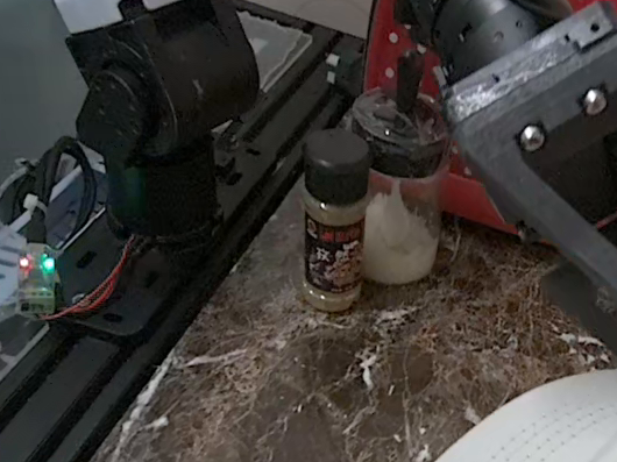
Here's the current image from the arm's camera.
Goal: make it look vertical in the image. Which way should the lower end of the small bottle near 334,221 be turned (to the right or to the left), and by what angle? Turn it right by 1 degree
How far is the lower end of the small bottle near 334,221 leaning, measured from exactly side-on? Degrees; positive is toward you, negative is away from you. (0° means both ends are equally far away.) -35
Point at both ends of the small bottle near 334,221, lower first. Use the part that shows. 332,312 and 336,127
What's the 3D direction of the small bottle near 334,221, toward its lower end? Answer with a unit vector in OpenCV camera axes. [-0.01, 0.81, 0.58]
